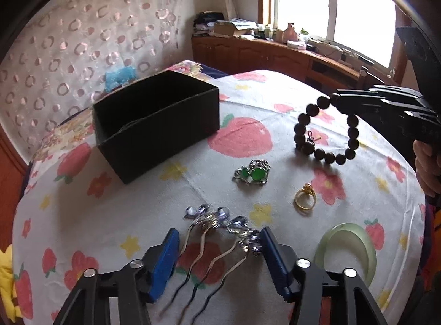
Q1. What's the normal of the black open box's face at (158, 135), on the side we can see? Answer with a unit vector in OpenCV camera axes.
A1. x=0.63, y=0.57, z=-0.53

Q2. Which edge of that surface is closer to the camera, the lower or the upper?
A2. the upper edge

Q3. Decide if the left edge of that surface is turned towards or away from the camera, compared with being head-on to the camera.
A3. towards the camera

